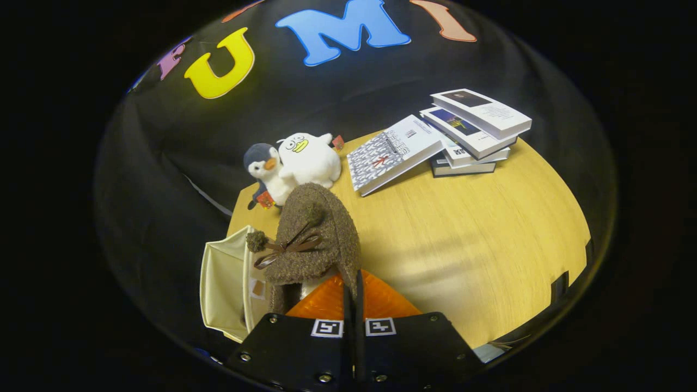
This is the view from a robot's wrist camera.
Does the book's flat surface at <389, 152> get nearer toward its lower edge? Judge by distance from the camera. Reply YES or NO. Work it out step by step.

Normal (right, down, forward): x=-0.63, y=-0.45, z=-0.63
Result: YES

